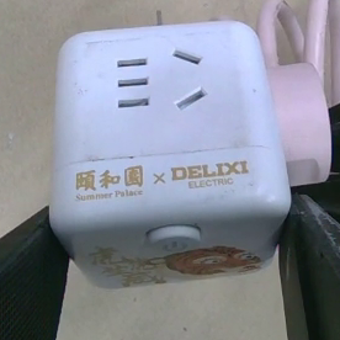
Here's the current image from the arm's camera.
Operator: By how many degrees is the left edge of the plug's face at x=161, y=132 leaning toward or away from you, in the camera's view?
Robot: 4° away.
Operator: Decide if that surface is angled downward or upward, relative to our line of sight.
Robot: Up.
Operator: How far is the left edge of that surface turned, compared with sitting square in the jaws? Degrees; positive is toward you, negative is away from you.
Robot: 0
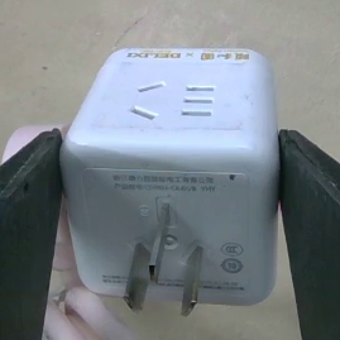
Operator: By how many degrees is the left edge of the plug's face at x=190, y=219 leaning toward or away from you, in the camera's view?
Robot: 7° away.
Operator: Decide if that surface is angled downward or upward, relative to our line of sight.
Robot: Down.
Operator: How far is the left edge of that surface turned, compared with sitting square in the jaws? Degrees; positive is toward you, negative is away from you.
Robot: -7
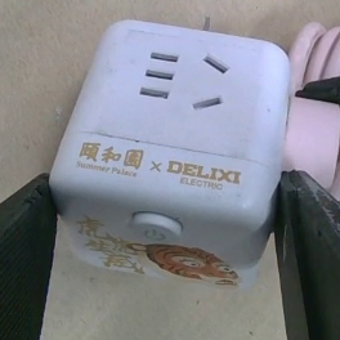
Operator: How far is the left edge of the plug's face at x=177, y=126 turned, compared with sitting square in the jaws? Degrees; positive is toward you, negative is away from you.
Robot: 1
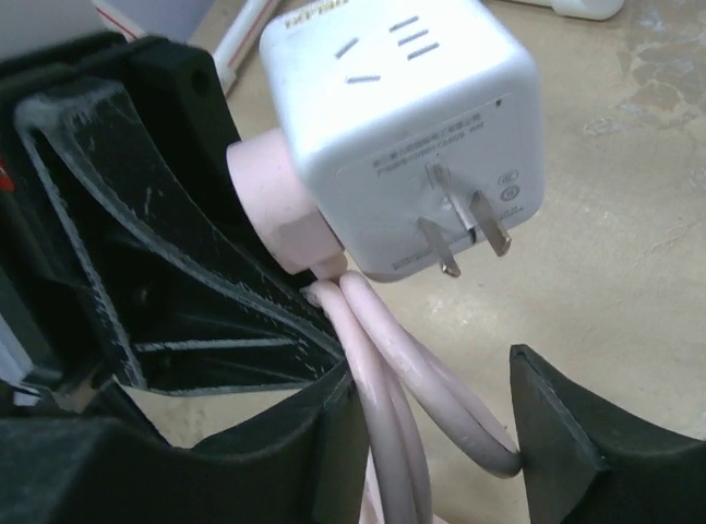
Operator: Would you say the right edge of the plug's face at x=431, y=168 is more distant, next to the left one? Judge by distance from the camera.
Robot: Yes.
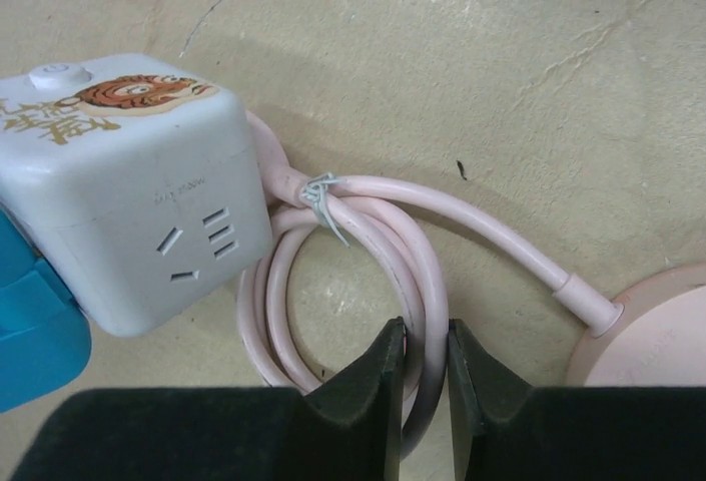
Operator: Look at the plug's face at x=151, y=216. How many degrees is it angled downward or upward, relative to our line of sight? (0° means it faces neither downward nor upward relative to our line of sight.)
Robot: 22° down.
